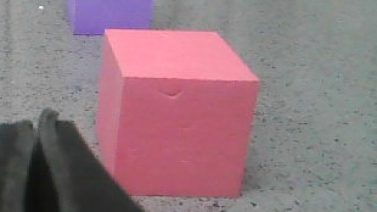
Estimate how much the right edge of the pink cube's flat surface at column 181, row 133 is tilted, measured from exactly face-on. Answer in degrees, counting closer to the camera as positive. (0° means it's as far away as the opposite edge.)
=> -12
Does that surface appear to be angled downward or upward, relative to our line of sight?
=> Downward
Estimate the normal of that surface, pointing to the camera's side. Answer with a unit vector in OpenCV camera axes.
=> x=0.19, y=0.49, z=-0.85
